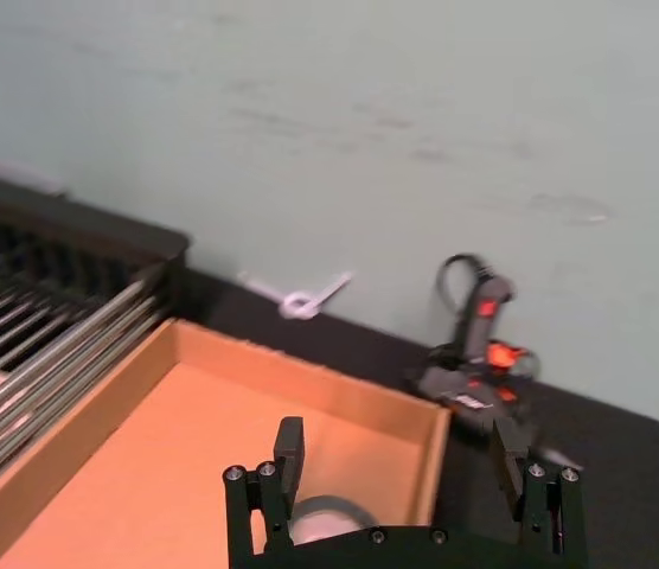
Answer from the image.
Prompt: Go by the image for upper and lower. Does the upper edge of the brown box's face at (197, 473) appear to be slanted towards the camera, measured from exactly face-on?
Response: nope

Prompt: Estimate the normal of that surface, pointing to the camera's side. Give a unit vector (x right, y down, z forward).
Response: (0.09, -0.81, -0.58)

